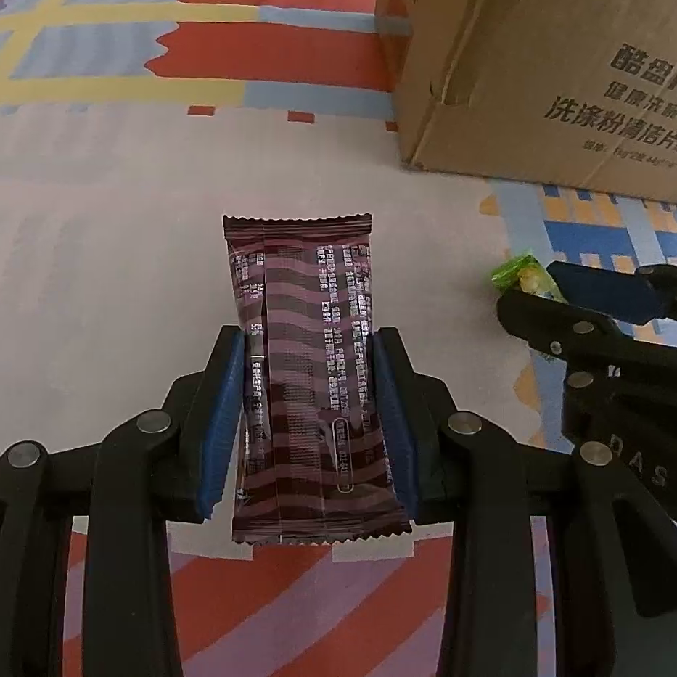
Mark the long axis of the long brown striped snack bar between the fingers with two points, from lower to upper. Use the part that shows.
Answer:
x=321, y=542 and x=296, y=211
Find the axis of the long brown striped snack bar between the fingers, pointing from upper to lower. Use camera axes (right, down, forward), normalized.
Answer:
x=0.10, y=0.97, z=-0.22
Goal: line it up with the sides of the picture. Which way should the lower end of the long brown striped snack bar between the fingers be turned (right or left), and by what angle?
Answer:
turn it 4° left
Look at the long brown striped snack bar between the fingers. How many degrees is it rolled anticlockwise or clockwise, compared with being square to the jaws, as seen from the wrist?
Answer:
6° anticlockwise
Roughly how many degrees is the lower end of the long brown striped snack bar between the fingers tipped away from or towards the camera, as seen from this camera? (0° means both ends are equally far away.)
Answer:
9° towards the camera
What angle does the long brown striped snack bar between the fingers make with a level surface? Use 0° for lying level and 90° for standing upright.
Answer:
6°
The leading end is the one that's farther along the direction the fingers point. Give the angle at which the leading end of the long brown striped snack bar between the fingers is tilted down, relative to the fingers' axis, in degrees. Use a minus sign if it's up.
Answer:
-48
